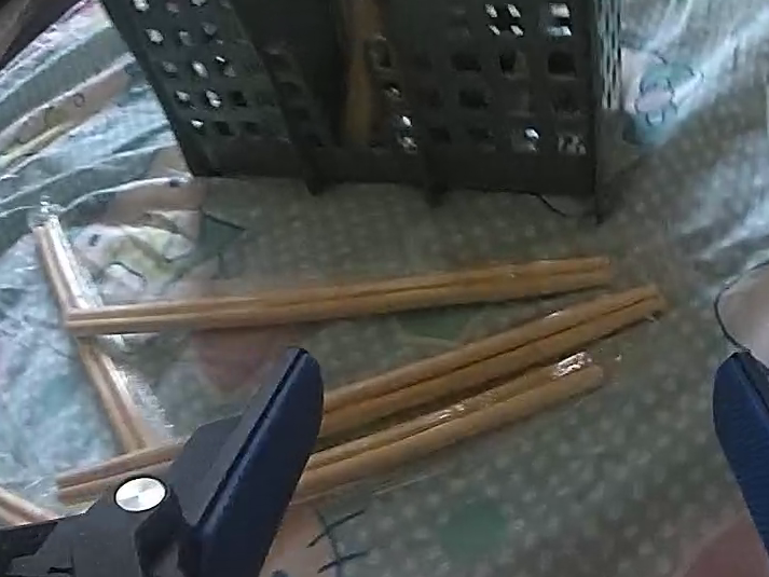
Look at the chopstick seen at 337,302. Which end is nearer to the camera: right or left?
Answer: The right end
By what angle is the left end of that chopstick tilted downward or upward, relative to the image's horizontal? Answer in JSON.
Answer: {"direction": "down", "degrees": 6}
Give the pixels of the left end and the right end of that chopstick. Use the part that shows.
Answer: 64,323 and 611,269
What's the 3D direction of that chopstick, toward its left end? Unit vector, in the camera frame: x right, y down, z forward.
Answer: [-0.96, 0.11, 0.25]
